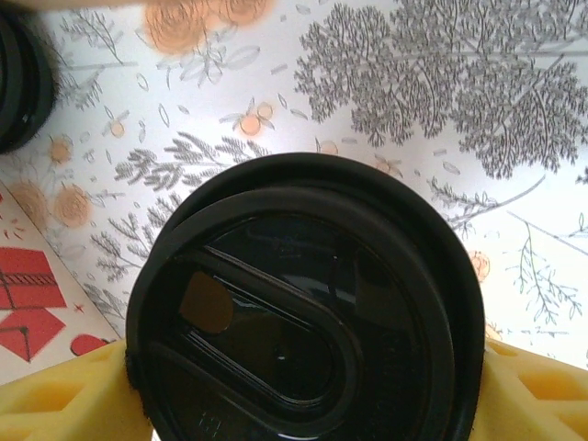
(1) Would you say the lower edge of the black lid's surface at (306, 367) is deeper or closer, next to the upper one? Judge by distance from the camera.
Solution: deeper
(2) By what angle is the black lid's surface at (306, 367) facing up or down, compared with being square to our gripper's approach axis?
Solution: 20 degrees up
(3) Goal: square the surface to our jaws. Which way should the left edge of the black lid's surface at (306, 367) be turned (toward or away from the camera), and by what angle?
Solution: turn it 18 degrees toward the camera
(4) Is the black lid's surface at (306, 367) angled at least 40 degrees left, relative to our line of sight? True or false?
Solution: false
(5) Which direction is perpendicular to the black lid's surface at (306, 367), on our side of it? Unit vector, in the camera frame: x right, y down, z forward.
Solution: x=-0.31, y=0.09, z=-0.95
